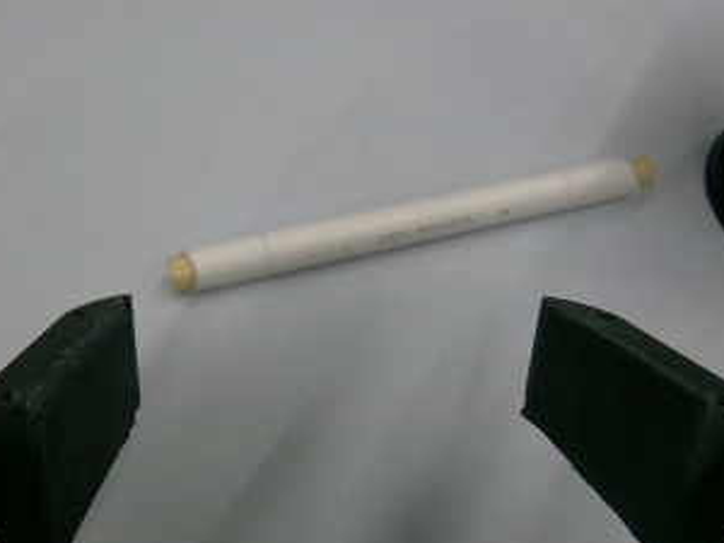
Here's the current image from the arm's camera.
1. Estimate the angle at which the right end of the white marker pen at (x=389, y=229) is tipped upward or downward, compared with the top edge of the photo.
Upward by 13°
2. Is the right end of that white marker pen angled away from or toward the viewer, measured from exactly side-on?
Away from the viewer
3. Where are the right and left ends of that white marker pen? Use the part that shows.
(x=655, y=170) and (x=166, y=279)
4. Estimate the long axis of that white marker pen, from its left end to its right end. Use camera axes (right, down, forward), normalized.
x=0.96, y=-0.22, z=0.17
